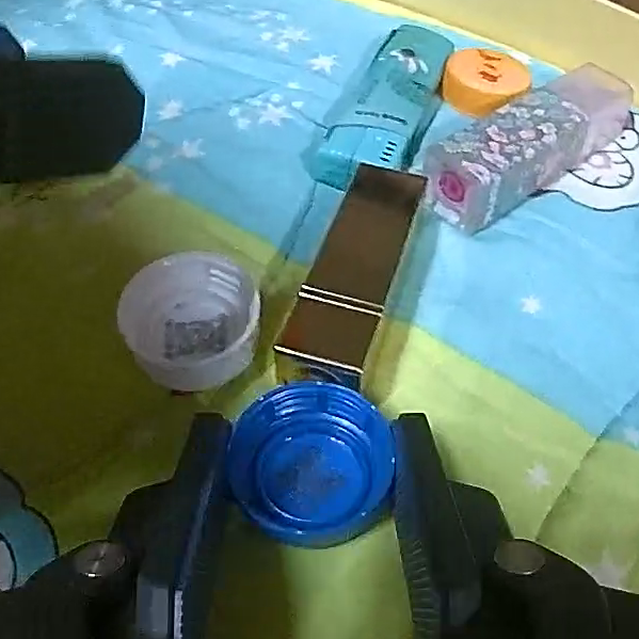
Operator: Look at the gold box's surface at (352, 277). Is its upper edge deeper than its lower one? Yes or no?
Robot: Yes.
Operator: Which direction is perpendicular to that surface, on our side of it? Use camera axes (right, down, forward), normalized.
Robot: [0.02, -0.60, -0.80]
